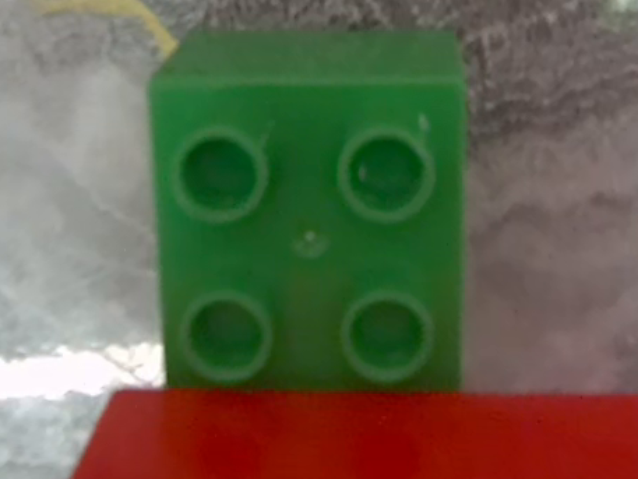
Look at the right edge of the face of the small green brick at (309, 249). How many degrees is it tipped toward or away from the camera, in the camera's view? toward the camera by 5 degrees
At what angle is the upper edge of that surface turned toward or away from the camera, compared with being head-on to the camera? toward the camera by 23 degrees
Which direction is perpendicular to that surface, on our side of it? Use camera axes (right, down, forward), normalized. x=-0.07, y=0.38, z=-0.92
